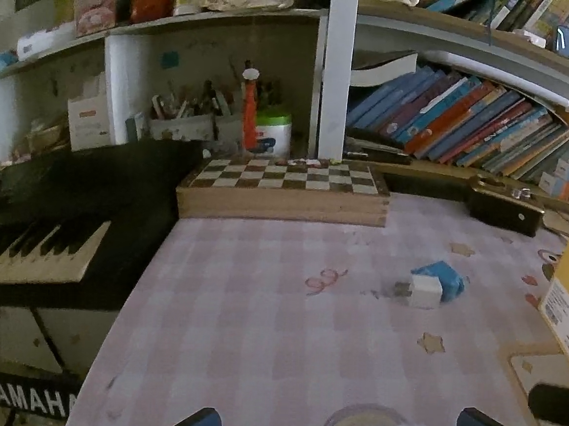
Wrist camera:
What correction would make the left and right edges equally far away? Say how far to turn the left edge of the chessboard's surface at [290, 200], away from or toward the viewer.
Turn it 4 degrees toward the viewer.
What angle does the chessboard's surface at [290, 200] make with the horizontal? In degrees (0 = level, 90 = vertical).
83 degrees.
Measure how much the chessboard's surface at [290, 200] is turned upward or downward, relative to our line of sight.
16 degrees down.
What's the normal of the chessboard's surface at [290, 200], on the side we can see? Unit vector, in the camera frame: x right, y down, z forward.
(-0.08, 0.31, -0.95)
